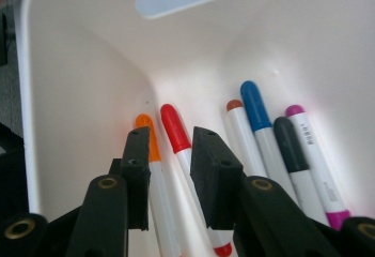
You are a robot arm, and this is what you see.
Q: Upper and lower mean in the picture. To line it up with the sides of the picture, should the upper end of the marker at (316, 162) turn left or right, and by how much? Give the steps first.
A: Ends: upper (293, 105); lower (343, 229)
Result: turn it 22 degrees right
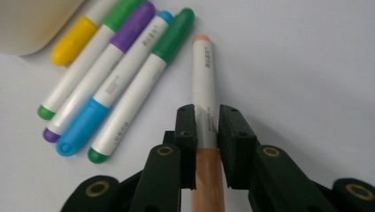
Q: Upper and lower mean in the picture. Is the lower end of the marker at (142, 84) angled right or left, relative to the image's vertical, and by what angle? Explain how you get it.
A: Ends: lower (92, 161); upper (191, 10)
Result: 33 degrees left
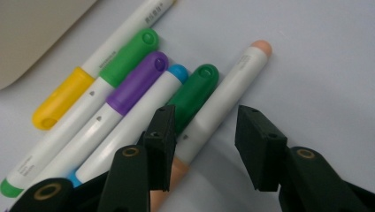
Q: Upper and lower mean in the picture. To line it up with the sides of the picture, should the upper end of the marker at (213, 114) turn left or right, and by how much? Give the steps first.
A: Ends: upper (267, 42); lower (161, 182)
Result: turn it 37 degrees left
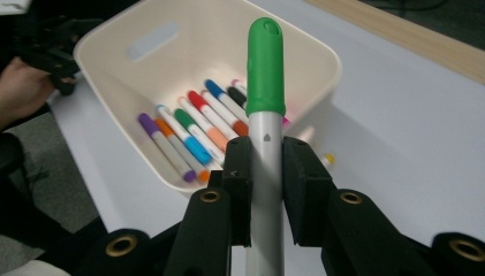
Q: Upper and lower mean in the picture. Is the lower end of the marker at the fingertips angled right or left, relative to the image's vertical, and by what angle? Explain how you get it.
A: Ends: lower (267, 275); upper (266, 17)
Result: 0 degrees
